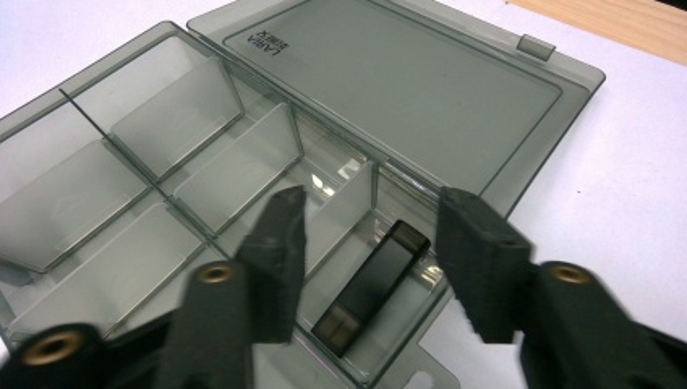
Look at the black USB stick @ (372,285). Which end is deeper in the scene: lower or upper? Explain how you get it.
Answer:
Ends: upper (416,229); lower (325,344)
Axis, lower to upper (right, down, forward): (0.64, -0.69, 0.34)
Result: upper
